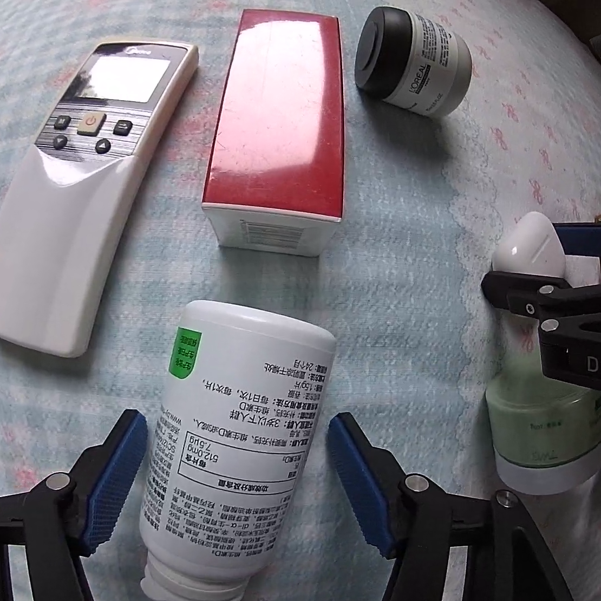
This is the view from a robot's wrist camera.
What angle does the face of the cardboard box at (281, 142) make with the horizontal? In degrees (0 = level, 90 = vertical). 4°
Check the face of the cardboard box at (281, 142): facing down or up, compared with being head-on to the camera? up
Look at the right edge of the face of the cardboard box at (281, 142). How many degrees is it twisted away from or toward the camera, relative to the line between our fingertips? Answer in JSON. {"direction": "toward", "degrees": 2}
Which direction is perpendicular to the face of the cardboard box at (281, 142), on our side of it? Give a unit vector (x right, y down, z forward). (0.16, -0.15, -0.98)
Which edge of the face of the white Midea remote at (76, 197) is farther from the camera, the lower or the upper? upper
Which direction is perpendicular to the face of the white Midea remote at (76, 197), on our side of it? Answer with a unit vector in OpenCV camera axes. (0.21, -0.09, -0.97)
